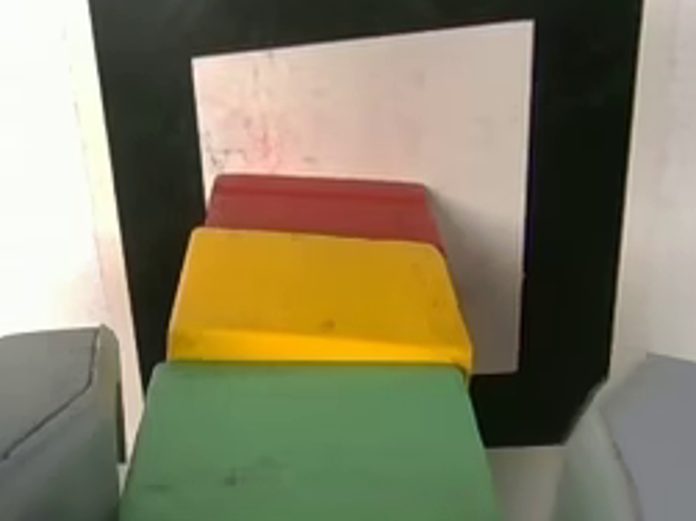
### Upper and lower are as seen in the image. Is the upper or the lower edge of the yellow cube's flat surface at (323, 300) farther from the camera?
Upper

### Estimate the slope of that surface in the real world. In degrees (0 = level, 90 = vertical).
88°

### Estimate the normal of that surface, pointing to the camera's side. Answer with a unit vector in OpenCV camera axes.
[0.10, -0.92, -0.39]

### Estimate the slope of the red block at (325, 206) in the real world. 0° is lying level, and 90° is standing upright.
2°

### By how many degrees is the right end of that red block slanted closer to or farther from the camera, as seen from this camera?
Farther by 2°

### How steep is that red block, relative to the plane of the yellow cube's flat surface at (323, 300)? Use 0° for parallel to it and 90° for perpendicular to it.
1°

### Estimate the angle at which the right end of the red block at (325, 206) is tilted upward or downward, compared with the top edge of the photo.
Down by 4°

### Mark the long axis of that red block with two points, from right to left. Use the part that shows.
(447, 215) and (208, 198)

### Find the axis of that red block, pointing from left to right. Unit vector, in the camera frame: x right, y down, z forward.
[0.99, 0.09, 0.05]

